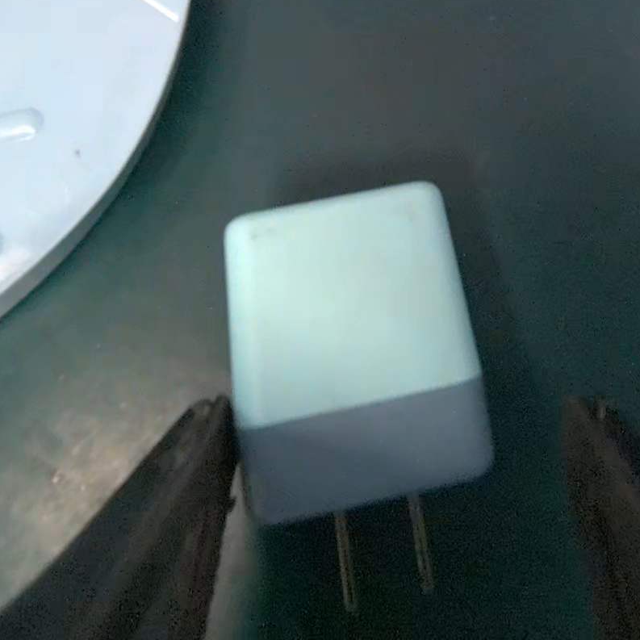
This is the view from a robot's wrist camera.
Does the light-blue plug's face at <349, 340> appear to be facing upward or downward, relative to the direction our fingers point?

upward

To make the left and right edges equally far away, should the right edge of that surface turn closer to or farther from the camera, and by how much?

turn it farther from the camera by 1°

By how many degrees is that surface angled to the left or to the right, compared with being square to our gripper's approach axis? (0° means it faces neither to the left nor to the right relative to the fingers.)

to the right by 4°

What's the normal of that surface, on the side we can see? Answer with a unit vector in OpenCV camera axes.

[-0.06, -0.02, -1.00]

